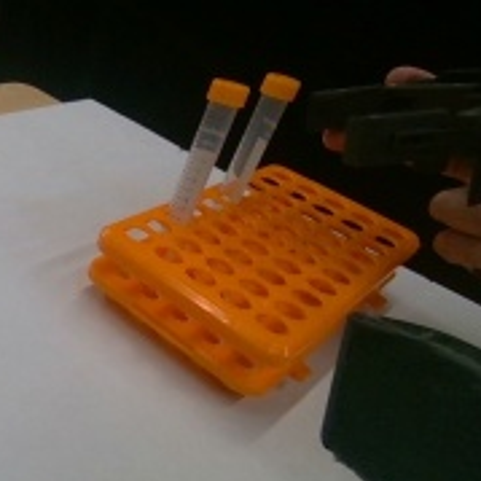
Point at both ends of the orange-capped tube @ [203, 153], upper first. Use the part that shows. [233, 81] and [176, 220]
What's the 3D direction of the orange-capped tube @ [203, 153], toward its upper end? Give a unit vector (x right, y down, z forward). [0.38, -0.89, -0.26]
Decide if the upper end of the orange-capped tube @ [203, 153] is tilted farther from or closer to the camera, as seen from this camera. closer
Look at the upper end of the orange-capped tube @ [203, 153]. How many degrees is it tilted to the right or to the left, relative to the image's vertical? 22° right
